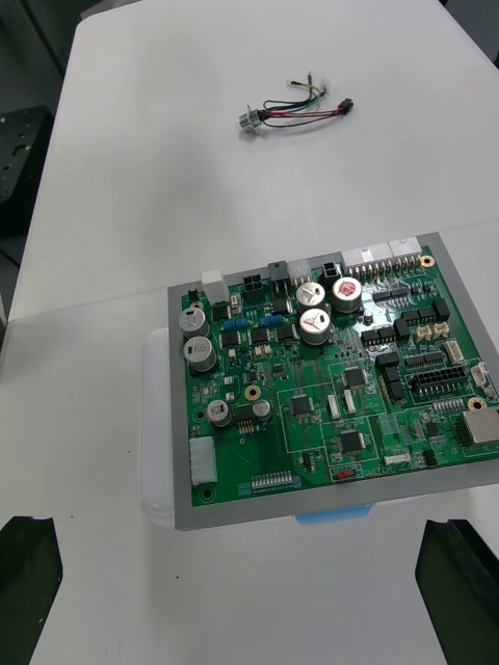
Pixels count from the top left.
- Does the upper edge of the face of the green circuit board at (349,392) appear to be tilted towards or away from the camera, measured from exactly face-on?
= away from the camera
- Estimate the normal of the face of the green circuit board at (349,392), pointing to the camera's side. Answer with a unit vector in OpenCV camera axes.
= x=-0.17, y=-0.48, z=-0.86
